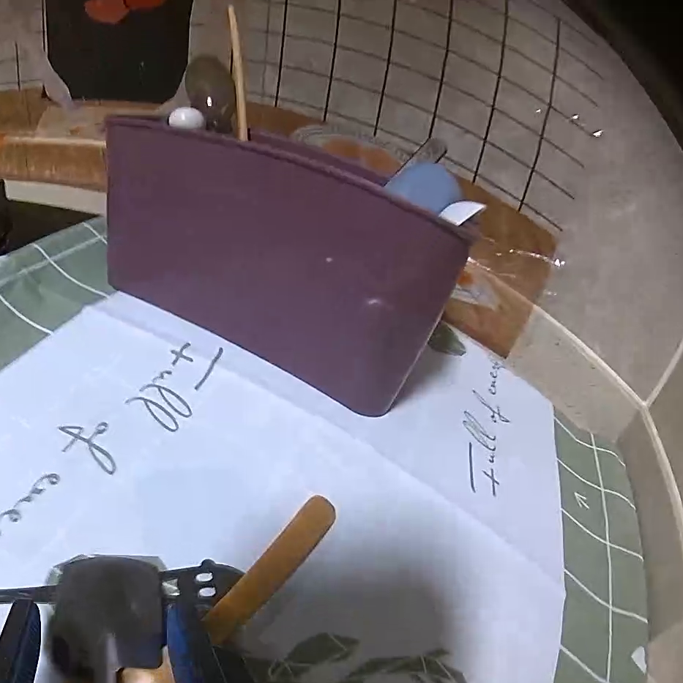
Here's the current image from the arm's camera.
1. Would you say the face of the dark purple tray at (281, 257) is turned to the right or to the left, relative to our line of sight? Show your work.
Normal (right, down, forward): x=-0.30, y=0.37, z=-0.88
Result: to the left
